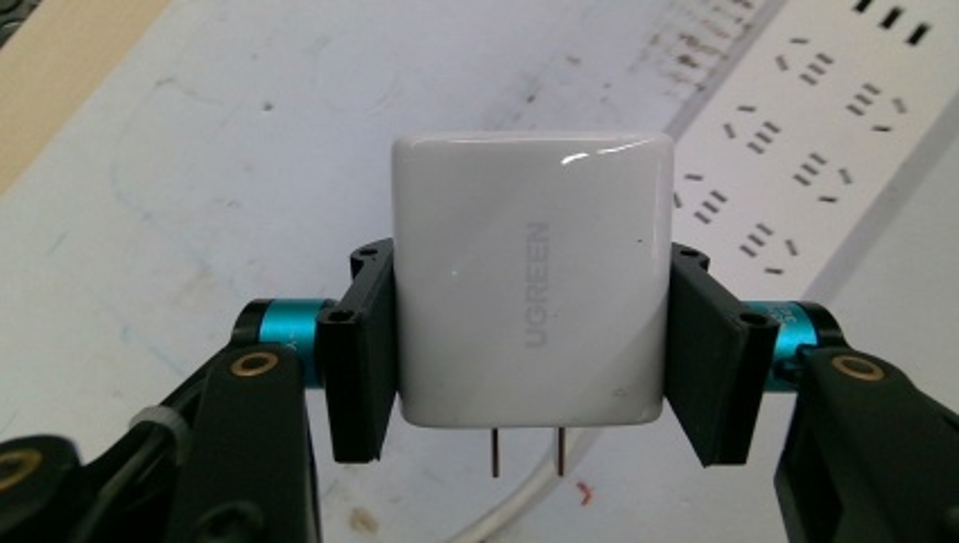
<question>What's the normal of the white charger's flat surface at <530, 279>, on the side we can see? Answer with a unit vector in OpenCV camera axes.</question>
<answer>[-0.02, 0.13, -0.99]</answer>
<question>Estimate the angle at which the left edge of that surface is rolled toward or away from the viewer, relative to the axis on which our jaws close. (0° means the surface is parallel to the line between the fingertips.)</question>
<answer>away by 1°</answer>
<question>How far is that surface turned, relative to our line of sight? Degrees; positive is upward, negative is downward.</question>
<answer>-9</answer>
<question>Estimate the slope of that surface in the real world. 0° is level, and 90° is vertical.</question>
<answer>15°</answer>
